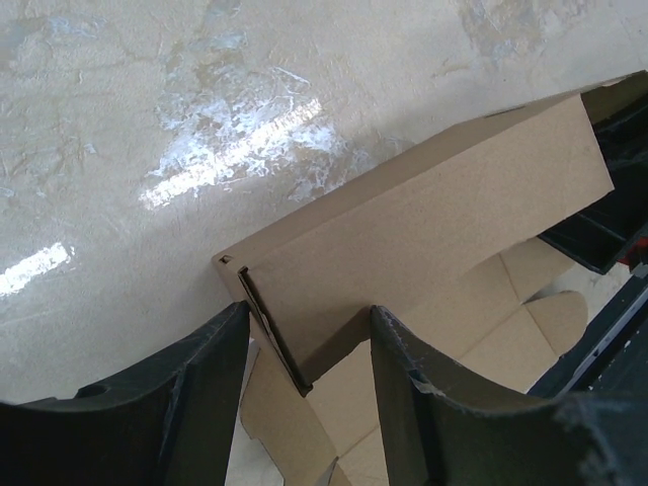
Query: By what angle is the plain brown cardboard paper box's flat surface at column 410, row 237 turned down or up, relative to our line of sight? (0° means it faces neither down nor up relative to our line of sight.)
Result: Down by 1 deg.
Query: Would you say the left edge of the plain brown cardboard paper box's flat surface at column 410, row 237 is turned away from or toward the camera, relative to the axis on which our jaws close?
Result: Toward the camera.
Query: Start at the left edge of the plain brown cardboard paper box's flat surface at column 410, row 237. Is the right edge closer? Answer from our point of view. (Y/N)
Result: N
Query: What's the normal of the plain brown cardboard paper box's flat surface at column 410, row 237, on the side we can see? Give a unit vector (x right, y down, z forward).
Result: x=0.36, y=0.03, z=-0.93
